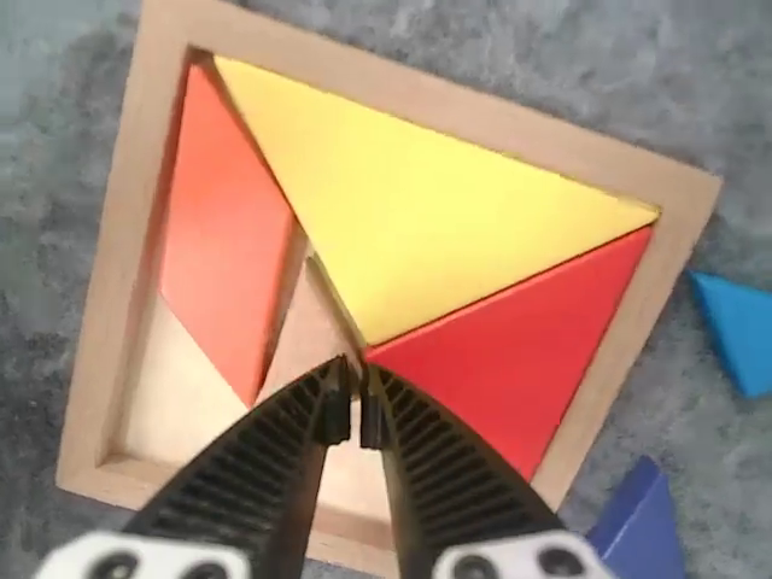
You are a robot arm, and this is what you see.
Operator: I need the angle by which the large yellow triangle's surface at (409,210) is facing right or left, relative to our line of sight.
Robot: 1 degree left
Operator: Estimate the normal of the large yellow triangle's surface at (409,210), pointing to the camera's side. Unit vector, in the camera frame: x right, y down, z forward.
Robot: [-0.05, 0.24, -0.97]
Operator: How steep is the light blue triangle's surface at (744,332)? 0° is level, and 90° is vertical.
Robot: 3 degrees
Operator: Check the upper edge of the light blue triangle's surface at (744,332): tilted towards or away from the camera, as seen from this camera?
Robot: Towards
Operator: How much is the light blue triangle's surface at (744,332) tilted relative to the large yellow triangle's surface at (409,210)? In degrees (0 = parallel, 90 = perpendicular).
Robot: 4 degrees
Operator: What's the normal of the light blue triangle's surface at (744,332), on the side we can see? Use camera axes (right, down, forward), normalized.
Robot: [-0.06, 0.32, -0.95]
